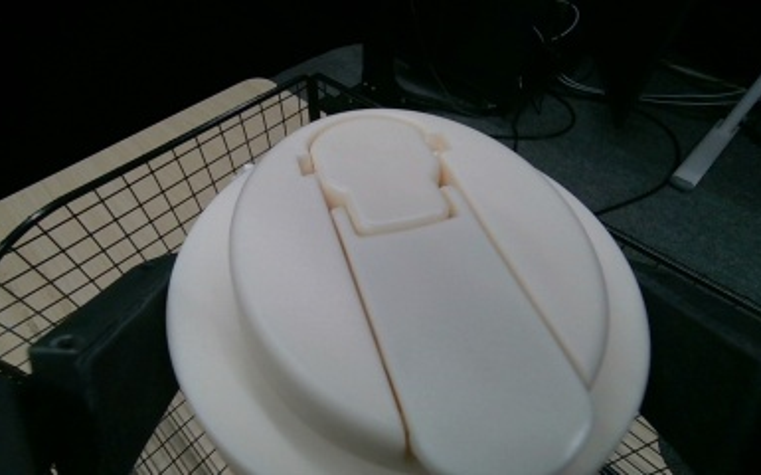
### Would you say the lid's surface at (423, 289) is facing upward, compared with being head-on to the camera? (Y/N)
Y

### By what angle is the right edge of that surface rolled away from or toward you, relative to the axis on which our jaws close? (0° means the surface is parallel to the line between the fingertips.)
Away by 2°

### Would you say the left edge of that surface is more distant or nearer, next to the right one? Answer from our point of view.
Nearer

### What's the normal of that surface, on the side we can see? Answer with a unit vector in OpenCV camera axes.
x=0.10, y=-0.59, z=-0.80

